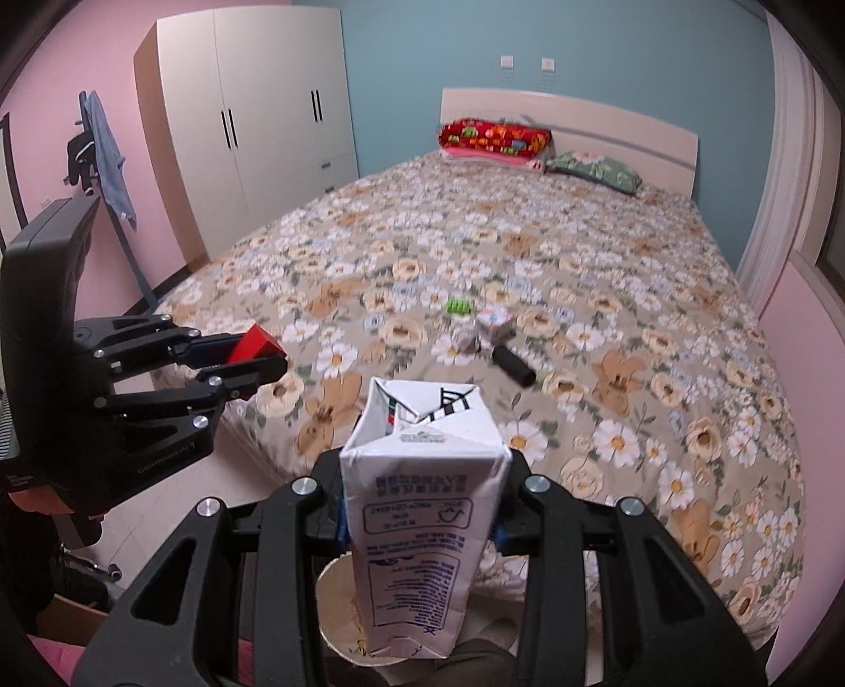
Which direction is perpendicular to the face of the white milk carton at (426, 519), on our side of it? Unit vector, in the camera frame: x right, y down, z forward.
[0.07, 0.22, -0.97]
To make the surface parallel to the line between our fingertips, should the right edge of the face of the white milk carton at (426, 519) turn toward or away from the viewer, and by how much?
turn it toward the viewer by 4 deg
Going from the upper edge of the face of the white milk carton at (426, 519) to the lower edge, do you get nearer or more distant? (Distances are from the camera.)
more distant
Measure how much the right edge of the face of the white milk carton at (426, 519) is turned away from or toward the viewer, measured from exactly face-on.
away from the viewer by 7 deg
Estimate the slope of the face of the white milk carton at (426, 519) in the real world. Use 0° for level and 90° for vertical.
60 deg
